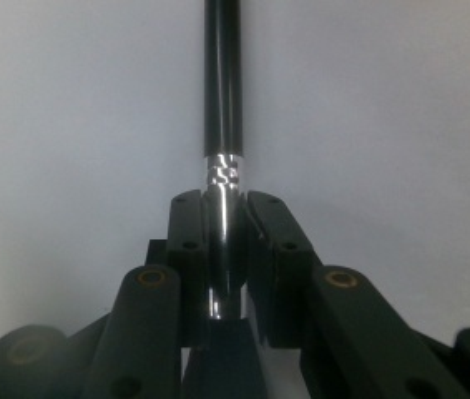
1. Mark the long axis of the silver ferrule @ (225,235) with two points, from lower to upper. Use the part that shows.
(228,318) and (222,155)
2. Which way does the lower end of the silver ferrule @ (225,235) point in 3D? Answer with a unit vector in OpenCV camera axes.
[0.04, 1.00, -0.04]
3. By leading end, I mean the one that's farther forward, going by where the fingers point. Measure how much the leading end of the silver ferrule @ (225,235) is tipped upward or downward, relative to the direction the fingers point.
69° up
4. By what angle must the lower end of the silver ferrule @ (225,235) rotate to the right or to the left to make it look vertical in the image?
turn it 2° left
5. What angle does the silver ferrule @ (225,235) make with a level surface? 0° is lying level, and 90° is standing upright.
6°
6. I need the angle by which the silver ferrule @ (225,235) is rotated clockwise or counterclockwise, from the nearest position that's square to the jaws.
2° CCW
